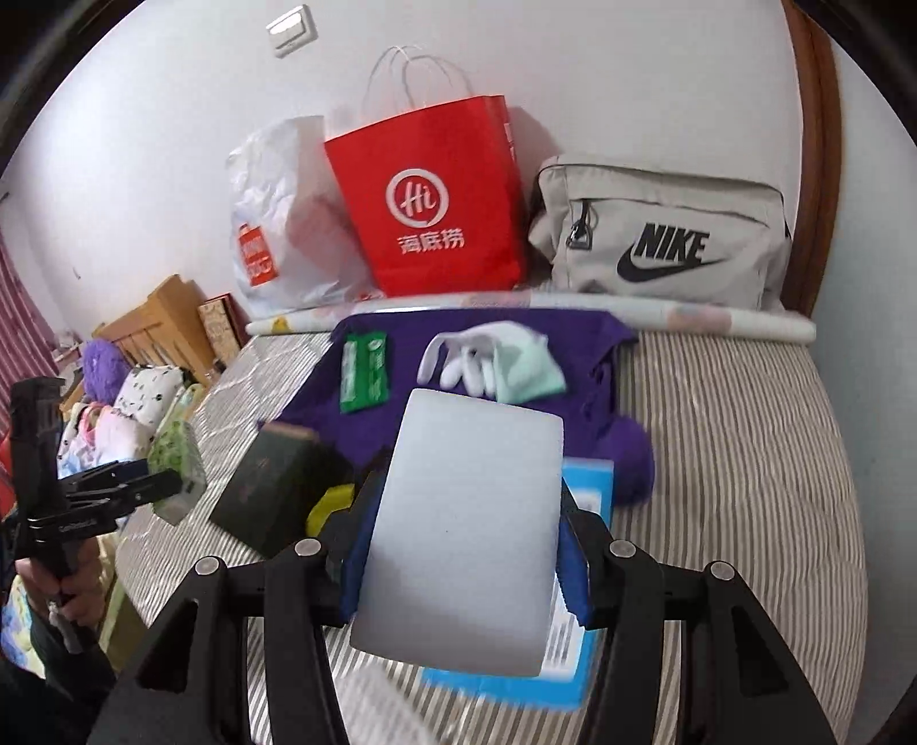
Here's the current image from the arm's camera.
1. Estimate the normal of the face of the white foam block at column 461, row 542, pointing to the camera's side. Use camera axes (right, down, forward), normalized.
x=0.06, y=-0.59, z=-0.81
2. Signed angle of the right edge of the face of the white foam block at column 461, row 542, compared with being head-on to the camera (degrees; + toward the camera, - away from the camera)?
-3
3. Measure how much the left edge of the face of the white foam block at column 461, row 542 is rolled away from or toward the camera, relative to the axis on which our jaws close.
Toward the camera by 4°
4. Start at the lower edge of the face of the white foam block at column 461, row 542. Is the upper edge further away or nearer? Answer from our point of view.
Further away
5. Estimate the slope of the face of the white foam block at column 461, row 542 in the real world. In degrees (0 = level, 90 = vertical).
19°
